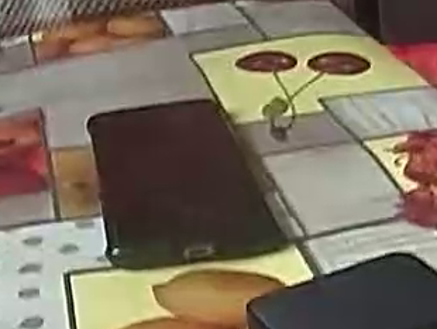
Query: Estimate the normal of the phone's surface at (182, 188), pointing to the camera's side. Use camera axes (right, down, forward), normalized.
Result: x=-0.08, y=-0.90, z=-0.44
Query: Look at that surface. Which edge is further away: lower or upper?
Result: Upper.
